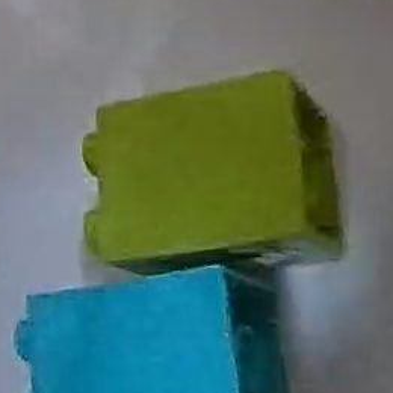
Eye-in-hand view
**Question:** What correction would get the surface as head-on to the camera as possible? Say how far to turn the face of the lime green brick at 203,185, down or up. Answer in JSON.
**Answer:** {"turn": "down", "degrees": 13}

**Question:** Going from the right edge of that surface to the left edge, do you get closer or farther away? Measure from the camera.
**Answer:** farther away

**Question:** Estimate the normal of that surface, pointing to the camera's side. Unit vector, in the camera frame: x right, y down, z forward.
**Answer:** [-0.35, -0.19, -0.91]

